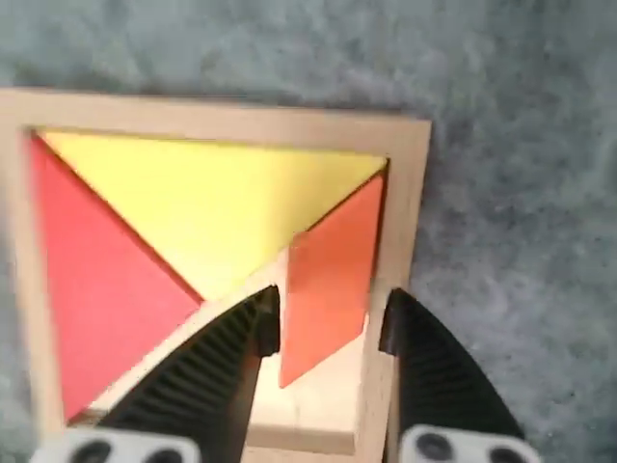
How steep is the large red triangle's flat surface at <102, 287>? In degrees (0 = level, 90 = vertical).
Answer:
1 degree
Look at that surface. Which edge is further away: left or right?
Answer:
Left
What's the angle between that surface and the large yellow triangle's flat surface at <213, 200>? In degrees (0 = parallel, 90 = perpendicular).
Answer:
1 degree
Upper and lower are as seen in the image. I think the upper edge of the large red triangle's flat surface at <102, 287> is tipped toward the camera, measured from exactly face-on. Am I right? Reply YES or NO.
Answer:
YES
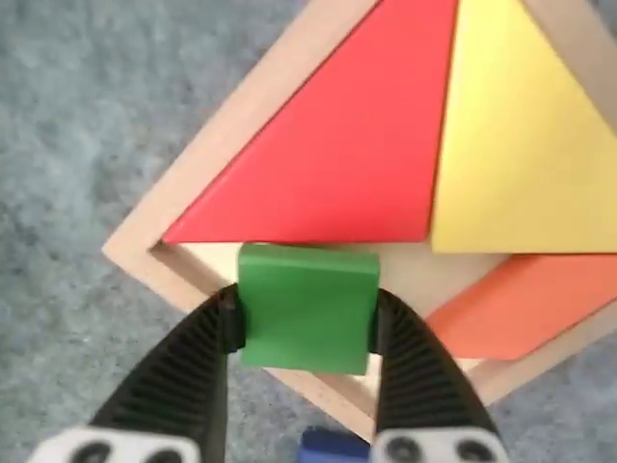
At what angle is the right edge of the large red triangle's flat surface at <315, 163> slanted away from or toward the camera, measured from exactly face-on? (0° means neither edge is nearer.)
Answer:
Toward by 1 degree
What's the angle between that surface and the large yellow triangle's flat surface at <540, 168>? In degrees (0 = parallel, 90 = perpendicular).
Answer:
2 degrees
